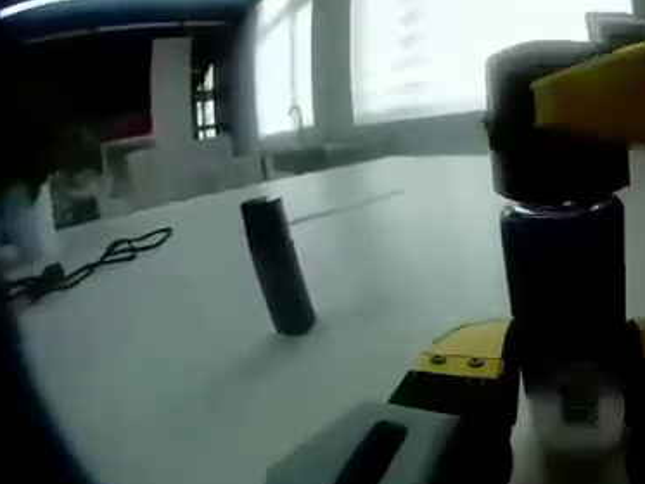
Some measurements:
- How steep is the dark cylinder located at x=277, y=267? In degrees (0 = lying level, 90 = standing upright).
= 89 deg
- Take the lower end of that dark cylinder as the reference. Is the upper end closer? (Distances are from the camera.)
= yep
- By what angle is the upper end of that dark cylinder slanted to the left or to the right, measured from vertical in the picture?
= 16 deg to the left
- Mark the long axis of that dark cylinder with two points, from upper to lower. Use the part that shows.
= x=260, y=198 and x=300, y=334
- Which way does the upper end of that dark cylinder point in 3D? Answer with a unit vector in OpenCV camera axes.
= (-0.21, -0.95, -0.25)
